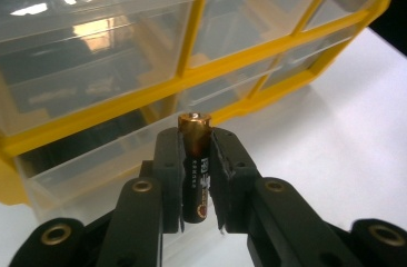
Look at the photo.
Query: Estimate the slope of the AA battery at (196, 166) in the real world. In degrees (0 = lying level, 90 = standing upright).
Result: 44 degrees
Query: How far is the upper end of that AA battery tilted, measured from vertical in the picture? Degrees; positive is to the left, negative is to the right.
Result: -1
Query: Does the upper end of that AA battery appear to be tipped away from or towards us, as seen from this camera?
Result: towards us
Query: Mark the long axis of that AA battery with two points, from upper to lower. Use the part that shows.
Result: (197, 112) and (196, 223)
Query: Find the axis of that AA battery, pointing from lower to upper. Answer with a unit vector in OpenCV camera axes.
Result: x=0.02, y=-0.96, z=-0.28
